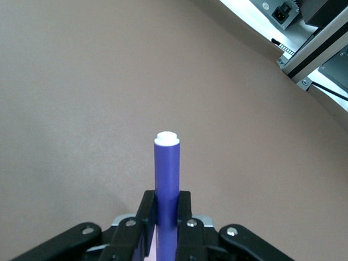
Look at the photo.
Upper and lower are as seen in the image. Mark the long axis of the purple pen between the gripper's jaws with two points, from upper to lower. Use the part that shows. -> (167, 131) and (166, 260)
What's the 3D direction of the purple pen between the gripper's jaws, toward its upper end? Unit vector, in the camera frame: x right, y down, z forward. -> x=0.01, y=-0.95, z=-0.30
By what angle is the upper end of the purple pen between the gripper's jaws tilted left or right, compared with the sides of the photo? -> 0°.
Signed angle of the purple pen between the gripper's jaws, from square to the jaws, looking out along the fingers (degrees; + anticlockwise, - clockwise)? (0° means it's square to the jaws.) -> -2
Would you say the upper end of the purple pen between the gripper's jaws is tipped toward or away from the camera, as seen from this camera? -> Toward the camera.
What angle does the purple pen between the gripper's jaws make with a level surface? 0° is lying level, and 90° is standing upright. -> 38°.
